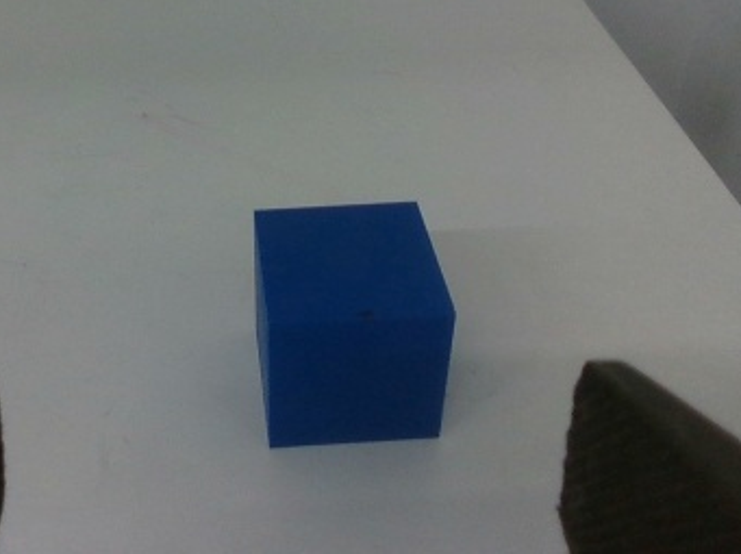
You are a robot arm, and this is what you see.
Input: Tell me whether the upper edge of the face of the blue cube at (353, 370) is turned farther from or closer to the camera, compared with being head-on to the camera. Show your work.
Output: Normal (right, down, forward): (0.13, 0.69, -0.72)
Result: Closer.
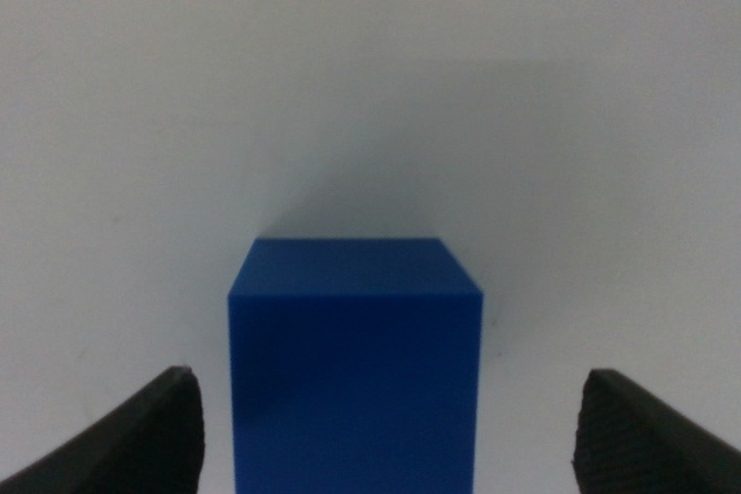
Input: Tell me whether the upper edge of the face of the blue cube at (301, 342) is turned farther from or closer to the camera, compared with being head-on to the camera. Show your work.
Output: Normal (right, down, forward): (0.09, 0.21, -0.97)
Result: Closer.
